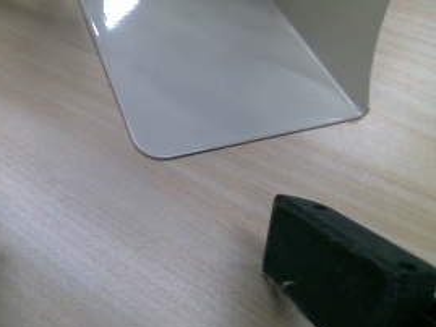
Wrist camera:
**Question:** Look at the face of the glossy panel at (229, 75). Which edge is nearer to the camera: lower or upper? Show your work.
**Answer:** Normal (right, down, forward): (0.28, -0.55, -0.79)
Result: lower

